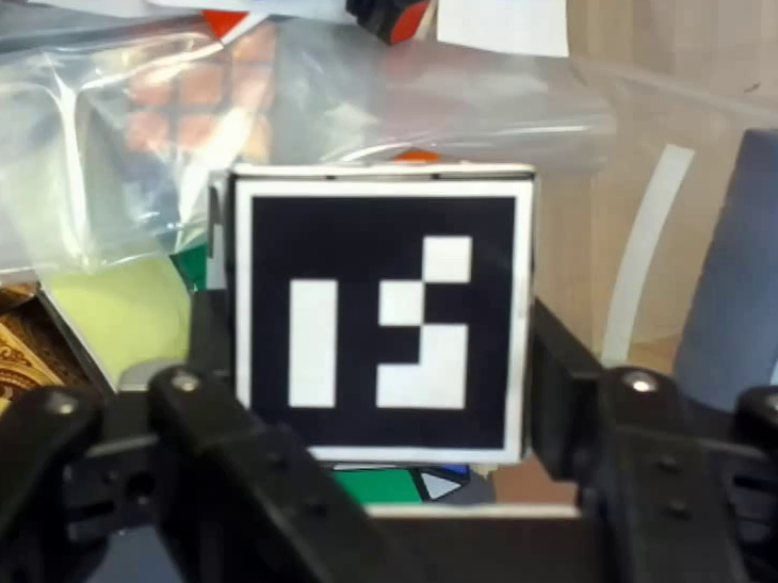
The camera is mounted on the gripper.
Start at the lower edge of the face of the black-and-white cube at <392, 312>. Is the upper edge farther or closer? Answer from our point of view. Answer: closer
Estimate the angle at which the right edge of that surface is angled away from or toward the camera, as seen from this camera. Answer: away by 12°
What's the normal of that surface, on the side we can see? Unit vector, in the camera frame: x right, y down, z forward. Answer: [0.20, 0.22, -0.95]
